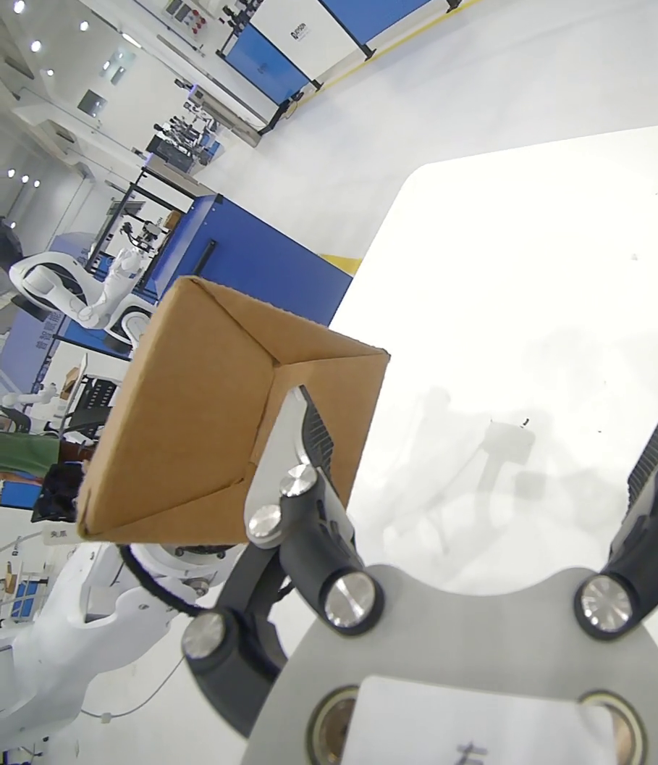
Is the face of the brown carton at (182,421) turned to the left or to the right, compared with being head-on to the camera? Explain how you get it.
Normal (right, down, forward): (0.68, 0.02, -0.73)
Result: Right.
